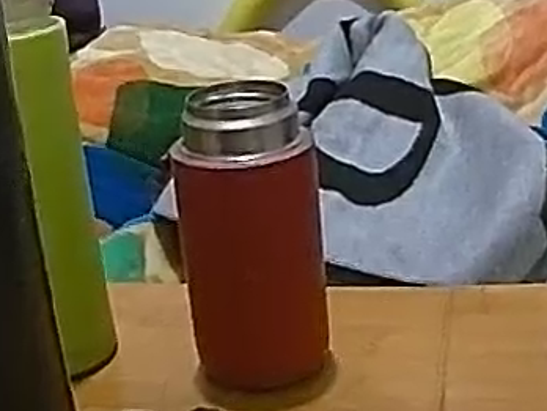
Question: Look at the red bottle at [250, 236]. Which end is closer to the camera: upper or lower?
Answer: the upper end

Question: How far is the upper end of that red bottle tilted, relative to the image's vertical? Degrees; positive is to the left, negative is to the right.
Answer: 8

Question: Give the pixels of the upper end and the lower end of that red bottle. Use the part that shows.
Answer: [230, 83] and [271, 389]

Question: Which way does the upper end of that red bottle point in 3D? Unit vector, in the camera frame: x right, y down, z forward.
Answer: x=-0.12, y=-0.94, z=-0.33

